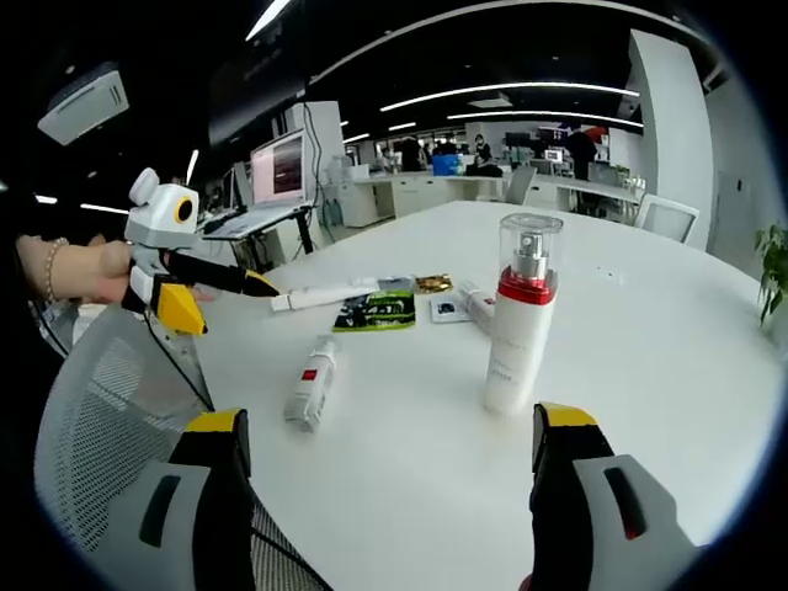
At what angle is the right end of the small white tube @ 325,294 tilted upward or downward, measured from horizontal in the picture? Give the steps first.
Ends: right 379,284; left 271,305
Result: Up by 11 degrees.

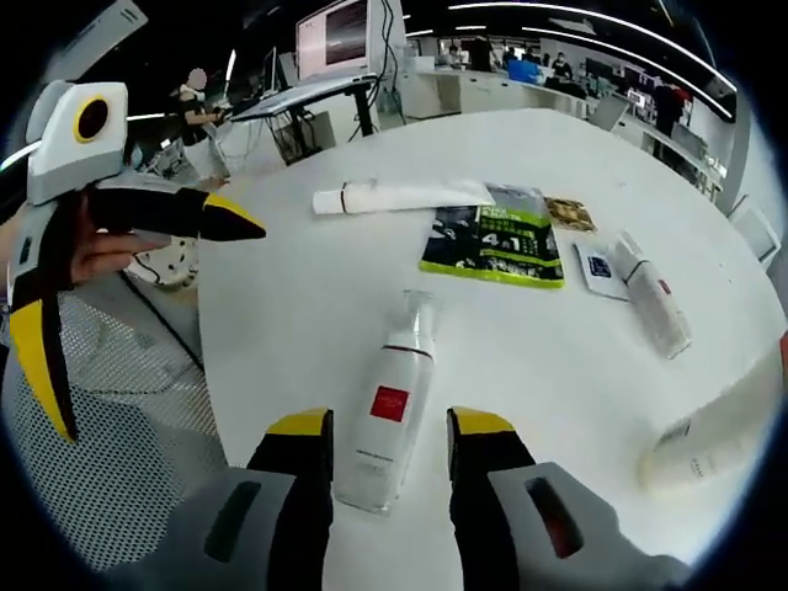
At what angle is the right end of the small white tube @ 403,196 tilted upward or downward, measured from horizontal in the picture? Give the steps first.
Ends: right 494,195; left 313,205
Result: Up by 3 degrees.

